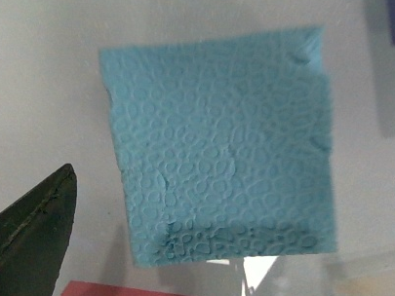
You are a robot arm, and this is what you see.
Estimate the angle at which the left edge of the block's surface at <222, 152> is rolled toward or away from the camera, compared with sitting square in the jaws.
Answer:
Away from the camera by 3°
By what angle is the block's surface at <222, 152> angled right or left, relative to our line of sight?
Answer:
0°
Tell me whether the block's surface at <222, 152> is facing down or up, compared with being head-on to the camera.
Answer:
Down
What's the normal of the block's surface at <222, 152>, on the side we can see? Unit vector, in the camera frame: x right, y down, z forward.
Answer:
(-0.06, 0.14, -0.99)
